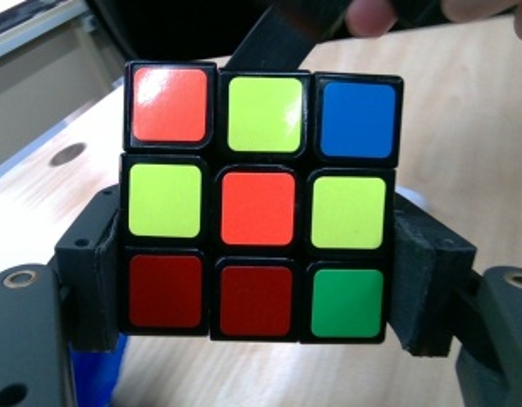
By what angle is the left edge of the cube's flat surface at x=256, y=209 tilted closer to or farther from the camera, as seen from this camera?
Closer by 7°

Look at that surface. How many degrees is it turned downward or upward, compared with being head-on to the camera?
Down by 6°

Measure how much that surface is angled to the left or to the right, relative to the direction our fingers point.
Left by 1°

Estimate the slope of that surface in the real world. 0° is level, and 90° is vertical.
59°

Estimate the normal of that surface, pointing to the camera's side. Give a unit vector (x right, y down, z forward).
(0.13, 0.09, -0.99)

